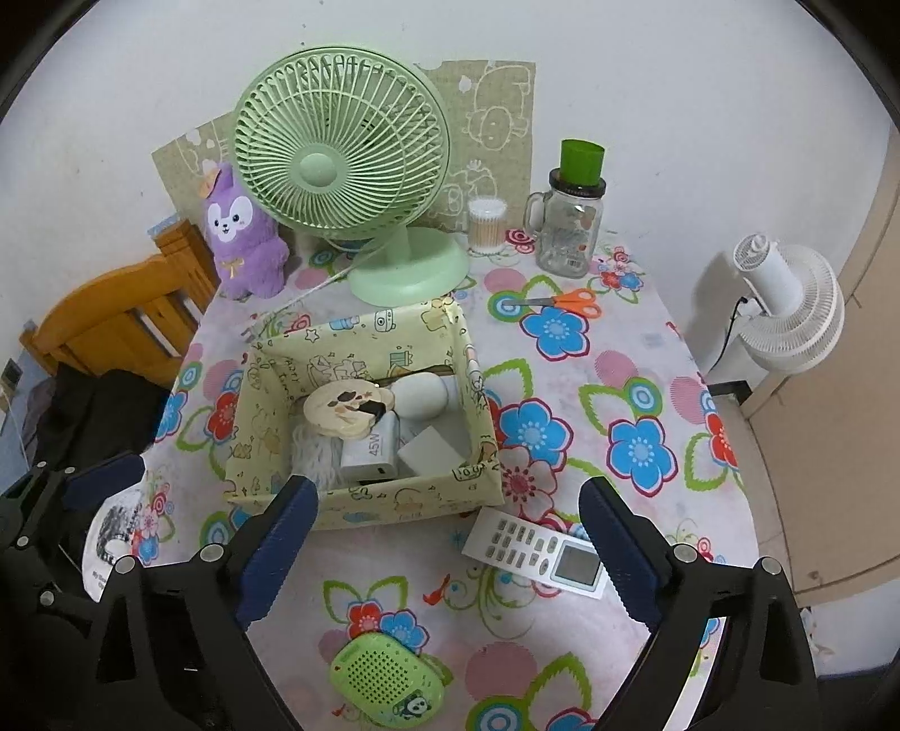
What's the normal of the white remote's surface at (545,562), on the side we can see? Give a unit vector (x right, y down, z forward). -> x=-0.07, y=-0.60, z=-0.80
